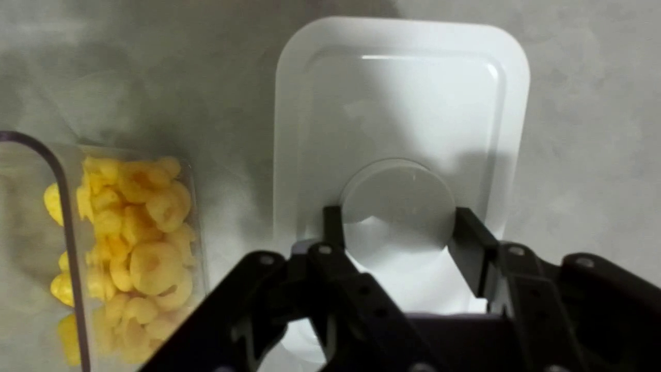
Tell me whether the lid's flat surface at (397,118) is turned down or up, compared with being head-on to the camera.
down
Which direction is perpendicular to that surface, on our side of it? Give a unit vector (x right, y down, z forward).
x=0.05, y=0.31, z=-0.95
